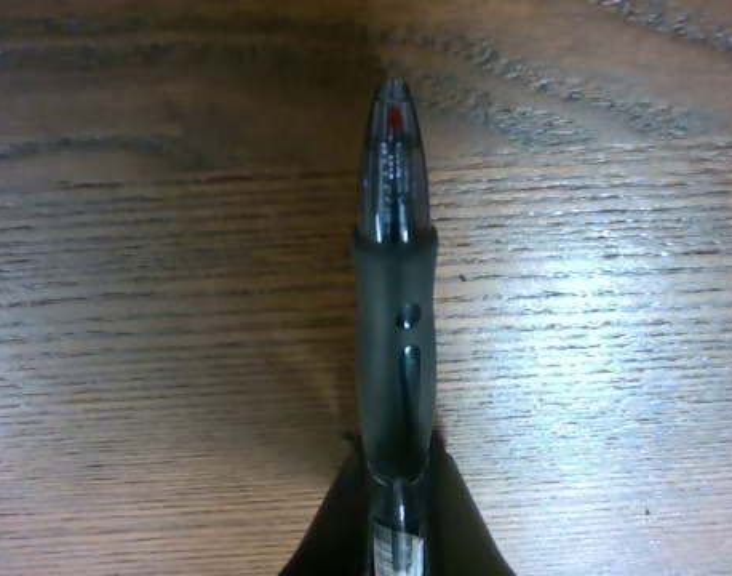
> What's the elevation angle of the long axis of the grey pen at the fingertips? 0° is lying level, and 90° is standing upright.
8 deg
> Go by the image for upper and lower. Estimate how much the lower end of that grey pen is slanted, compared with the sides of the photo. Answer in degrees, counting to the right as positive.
1
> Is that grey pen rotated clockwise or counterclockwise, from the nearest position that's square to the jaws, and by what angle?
1 deg counterclockwise
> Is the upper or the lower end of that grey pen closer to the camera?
the upper end
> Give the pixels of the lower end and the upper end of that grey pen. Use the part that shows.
(399, 575) and (393, 80)
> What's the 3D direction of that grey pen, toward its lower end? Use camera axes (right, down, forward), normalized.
(0.03, 0.92, 0.38)
